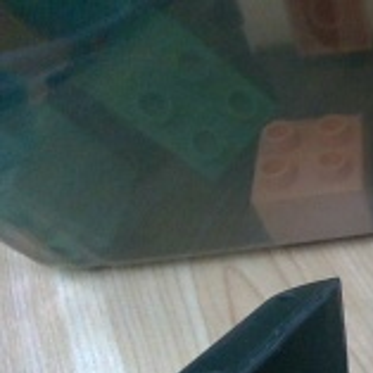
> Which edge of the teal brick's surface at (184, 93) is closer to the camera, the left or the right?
Right
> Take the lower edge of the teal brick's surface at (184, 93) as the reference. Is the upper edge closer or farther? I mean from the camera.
Closer
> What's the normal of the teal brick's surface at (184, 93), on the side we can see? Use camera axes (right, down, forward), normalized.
[-0.18, 0.70, -0.69]
